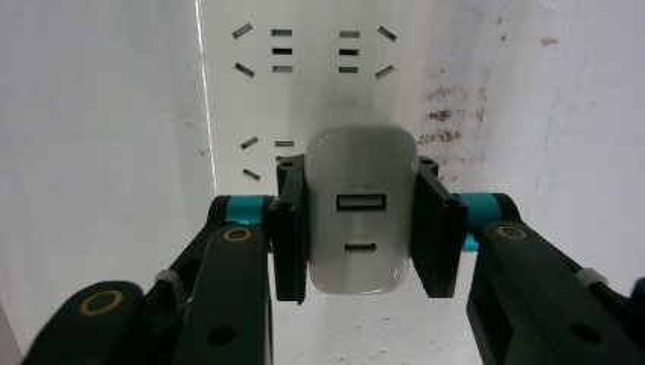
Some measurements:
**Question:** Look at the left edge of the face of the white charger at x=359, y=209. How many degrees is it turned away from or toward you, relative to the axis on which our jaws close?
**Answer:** 0 degrees

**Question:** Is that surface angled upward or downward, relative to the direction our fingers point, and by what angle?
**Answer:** 0 degrees

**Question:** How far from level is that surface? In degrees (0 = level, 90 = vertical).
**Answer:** 5 degrees

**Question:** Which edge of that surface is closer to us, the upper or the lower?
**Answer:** Upper

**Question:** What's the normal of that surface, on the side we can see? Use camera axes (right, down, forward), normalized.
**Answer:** x=0.00, y=0.30, z=-0.95

